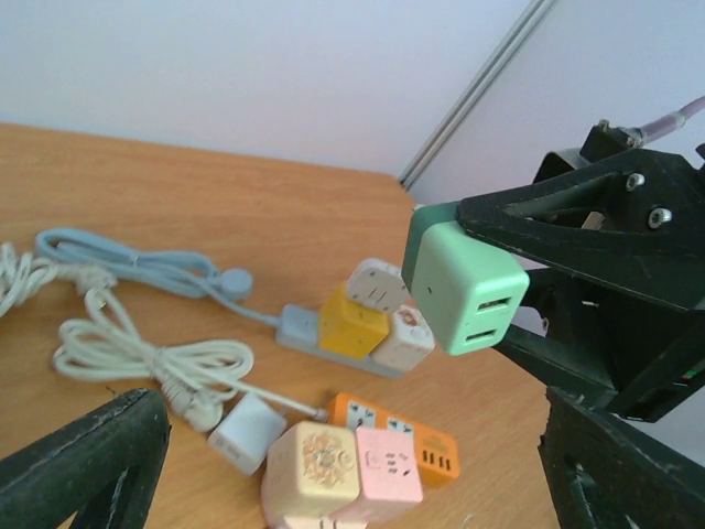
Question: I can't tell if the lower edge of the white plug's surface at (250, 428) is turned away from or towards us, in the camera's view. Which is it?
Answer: towards

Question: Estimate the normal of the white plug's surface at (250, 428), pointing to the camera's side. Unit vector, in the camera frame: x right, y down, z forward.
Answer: (0.50, -0.64, -0.58)

